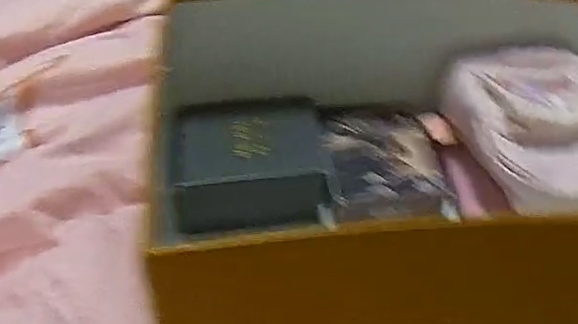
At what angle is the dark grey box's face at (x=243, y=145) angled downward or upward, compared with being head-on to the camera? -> up by 54 deg
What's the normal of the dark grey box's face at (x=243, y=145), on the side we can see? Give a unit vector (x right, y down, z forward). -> [0.03, -0.79, -0.61]
